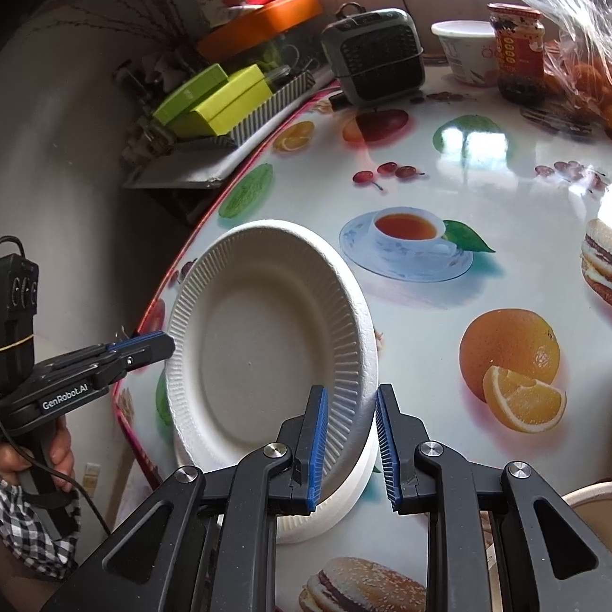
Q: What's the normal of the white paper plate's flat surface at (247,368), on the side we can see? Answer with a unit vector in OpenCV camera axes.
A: (-0.54, -0.21, -0.81)
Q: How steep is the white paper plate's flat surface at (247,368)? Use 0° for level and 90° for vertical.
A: 12°
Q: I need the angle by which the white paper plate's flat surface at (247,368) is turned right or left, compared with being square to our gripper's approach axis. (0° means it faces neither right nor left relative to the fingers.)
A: Left by 28°
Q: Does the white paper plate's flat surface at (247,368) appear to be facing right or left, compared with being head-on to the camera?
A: Left
